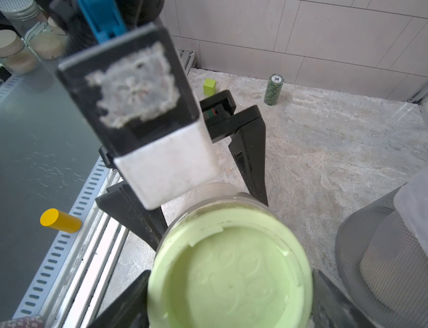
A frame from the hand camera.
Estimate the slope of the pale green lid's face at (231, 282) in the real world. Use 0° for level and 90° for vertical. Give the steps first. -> Normal (right, down, forward): (-0.04, 0.01, -1.00)
Up: (-0.02, -0.50, -0.87)
Result: 30°
